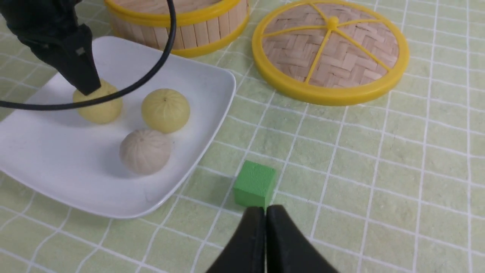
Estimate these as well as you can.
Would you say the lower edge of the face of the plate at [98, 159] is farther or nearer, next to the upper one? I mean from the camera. Nearer.
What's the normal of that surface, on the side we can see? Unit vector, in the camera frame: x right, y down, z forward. [-0.02, -0.62, -0.79]
